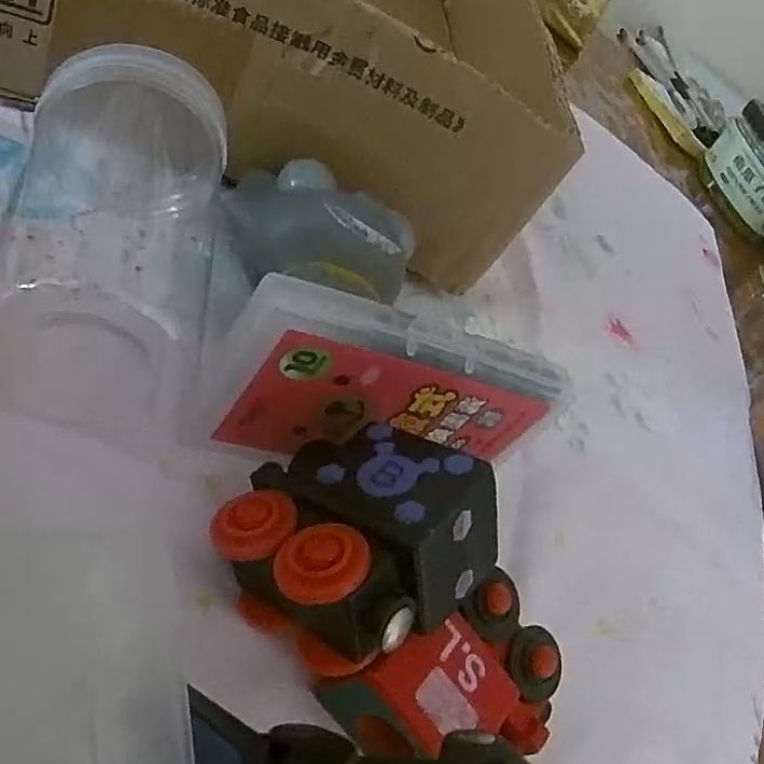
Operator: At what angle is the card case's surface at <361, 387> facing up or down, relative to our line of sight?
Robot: down by 53°
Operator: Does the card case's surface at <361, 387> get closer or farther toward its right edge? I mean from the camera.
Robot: farther
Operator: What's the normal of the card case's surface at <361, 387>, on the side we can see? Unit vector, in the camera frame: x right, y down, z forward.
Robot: (0.17, 0.78, -0.60)
